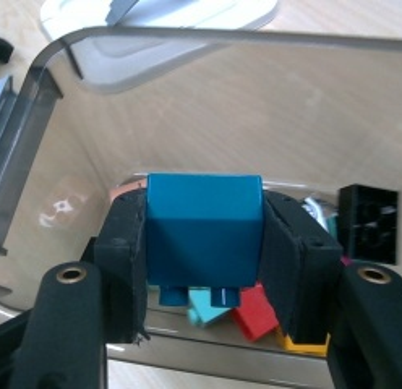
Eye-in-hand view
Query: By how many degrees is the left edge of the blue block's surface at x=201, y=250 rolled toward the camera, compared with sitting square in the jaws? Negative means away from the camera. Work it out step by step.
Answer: Normal (right, down, forward): (0.03, 0.19, -0.98)
Line between the fingertips: (1.00, 0.01, 0.09)
Result: -3
